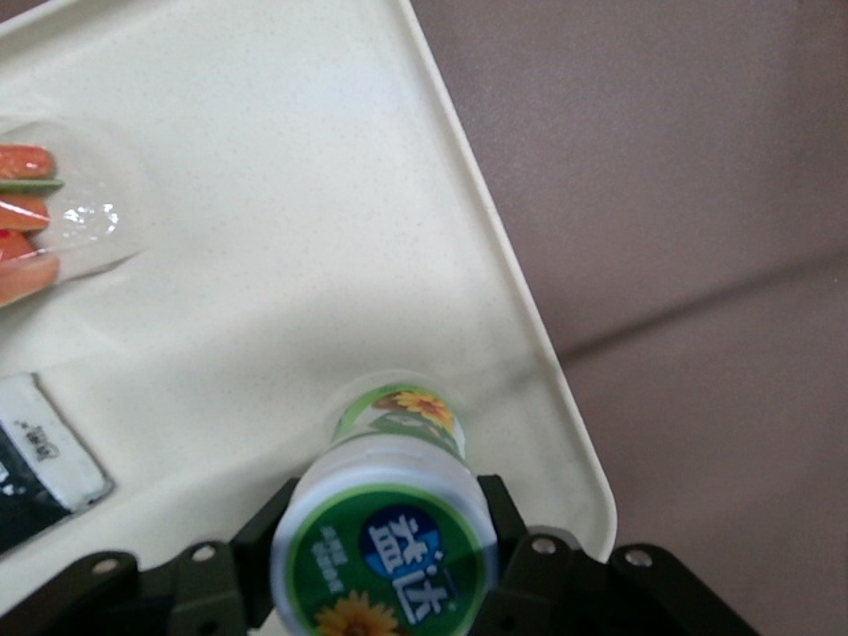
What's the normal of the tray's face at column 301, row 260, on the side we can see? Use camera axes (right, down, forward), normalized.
[-0.01, 0.13, -0.99]
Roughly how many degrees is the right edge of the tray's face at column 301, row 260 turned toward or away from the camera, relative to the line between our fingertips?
Away by 1 deg.
